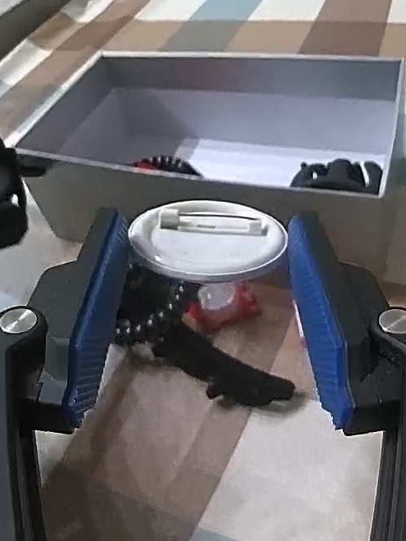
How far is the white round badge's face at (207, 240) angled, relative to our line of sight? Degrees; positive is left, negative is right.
0
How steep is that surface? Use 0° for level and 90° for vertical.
12 deg.
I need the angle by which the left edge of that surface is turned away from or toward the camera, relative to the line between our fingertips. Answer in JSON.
{"direction": "none", "degrees": 0}
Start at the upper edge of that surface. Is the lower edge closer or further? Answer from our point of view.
Closer.
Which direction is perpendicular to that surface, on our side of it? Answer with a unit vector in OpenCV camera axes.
x=-0.01, y=-0.65, z=-0.76
